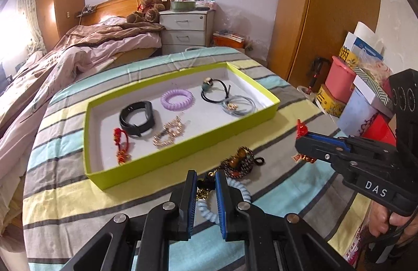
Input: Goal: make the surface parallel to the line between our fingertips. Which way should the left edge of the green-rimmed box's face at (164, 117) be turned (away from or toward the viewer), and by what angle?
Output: turn it 2 degrees away from the viewer
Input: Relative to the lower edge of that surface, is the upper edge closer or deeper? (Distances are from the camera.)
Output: deeper
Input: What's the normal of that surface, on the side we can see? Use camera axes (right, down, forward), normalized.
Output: (0.06, -0.66, -0.75)
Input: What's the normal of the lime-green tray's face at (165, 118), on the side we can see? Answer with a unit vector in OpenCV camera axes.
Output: (0.06, -0.66, -0.75)
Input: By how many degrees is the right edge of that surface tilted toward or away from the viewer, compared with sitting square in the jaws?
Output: 2 degrees away from the viewer
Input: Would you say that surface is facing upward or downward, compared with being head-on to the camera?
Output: upward
